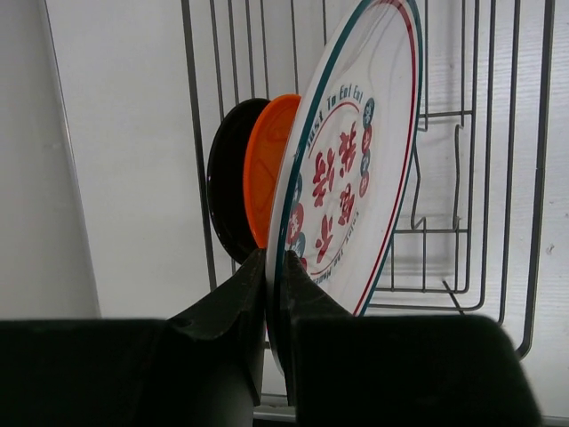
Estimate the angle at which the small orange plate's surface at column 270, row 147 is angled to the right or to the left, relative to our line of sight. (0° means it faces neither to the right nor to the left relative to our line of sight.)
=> right by 51 degrees
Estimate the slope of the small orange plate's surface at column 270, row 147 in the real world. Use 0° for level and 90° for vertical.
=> 68 degrees
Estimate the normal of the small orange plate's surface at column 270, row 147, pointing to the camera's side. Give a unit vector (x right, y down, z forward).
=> (0.80, 0.08, -0.59)
